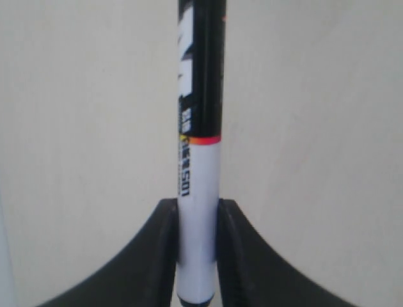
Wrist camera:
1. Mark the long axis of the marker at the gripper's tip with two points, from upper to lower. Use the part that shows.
(200,0) and (195,306)
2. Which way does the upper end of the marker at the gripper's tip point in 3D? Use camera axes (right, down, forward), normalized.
[0.02, -0.96, -0.28]
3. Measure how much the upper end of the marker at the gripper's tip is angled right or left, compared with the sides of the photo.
1° right
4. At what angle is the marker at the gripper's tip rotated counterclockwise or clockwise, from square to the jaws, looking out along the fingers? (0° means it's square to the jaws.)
1° clockwise
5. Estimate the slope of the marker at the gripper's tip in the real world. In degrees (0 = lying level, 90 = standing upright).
5°
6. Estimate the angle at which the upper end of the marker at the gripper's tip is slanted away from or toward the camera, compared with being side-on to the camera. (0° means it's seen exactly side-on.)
19° toward
